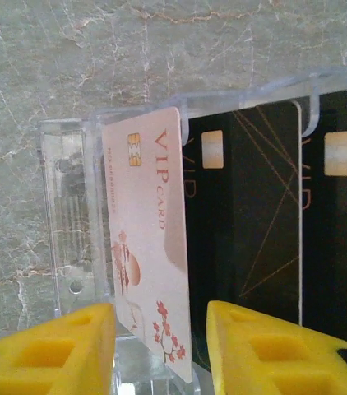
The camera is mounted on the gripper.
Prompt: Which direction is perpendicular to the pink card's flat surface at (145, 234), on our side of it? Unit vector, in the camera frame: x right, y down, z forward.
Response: x=-0.81, y=0.11, z=-0.57

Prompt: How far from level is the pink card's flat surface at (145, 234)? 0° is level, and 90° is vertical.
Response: 65 degrees.

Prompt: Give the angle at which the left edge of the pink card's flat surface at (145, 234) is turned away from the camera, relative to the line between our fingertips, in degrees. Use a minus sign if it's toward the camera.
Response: 57

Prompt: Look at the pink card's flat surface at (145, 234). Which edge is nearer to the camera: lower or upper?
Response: The upper edge.

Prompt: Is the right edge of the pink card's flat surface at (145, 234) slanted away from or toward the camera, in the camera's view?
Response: Toward.

